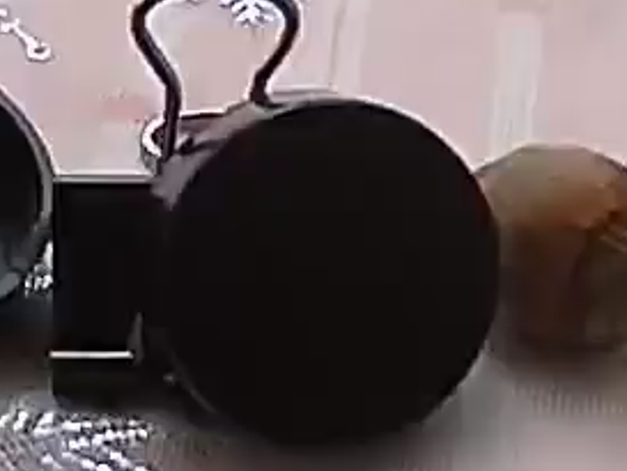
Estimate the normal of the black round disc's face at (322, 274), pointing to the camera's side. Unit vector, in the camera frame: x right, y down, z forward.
x=0.17, y=0.24, z=-0.96

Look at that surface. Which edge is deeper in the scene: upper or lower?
The lower edge

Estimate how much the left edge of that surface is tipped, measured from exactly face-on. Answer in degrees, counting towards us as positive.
10

